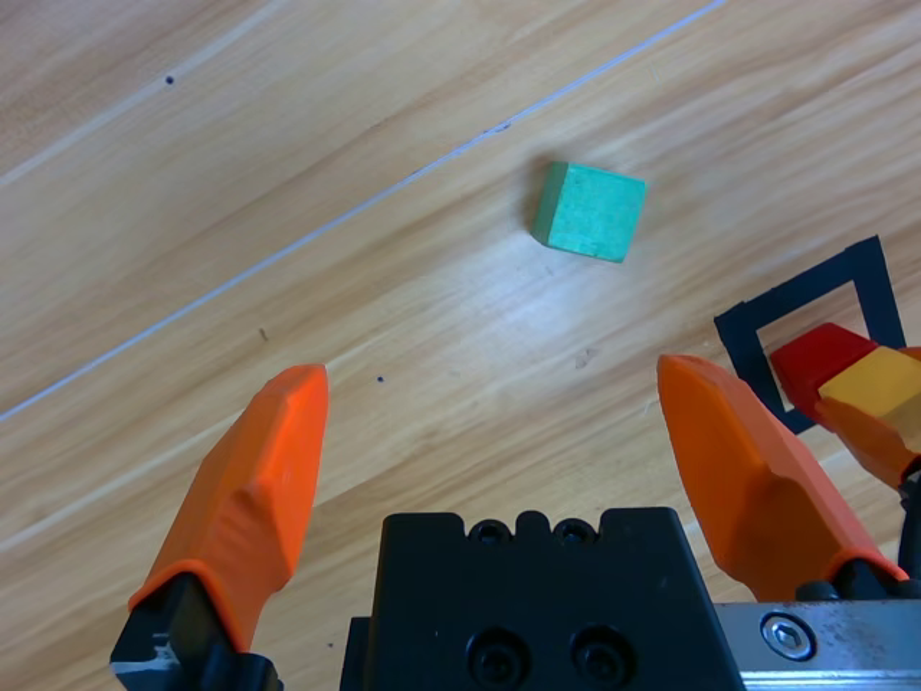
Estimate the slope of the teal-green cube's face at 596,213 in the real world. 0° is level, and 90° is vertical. 1°
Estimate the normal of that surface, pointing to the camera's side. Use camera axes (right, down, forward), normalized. [0.06, 0.32, -0.95]
